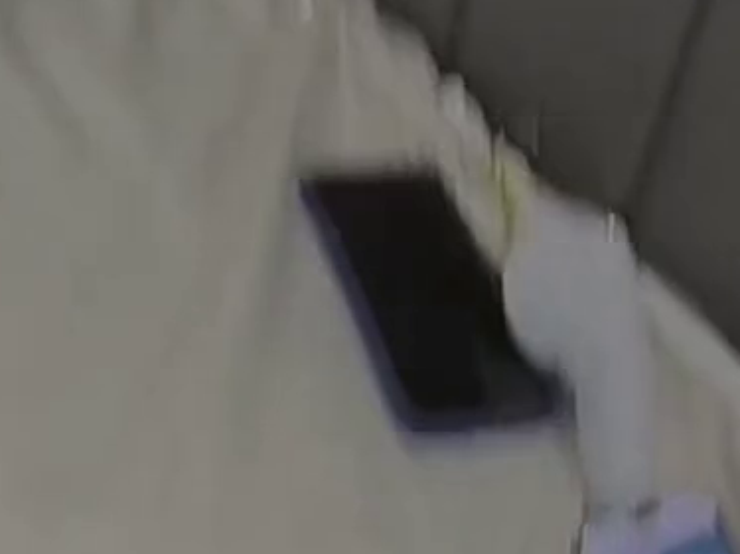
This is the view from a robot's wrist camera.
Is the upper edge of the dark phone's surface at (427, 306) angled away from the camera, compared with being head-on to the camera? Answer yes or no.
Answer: Yes
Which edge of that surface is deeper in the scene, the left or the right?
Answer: The right edge
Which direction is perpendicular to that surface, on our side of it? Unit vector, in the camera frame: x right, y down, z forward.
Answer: (0.29, -0.71, -0.64)
